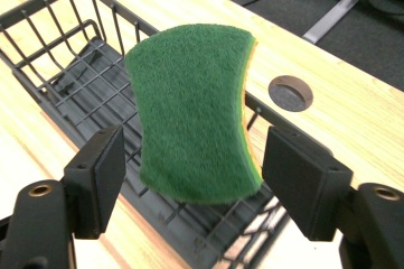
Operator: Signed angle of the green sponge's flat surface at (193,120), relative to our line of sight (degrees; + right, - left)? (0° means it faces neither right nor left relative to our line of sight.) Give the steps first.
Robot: Normal (right, down, forward): [-0.32, 0.13, -0.94]
Result: -21
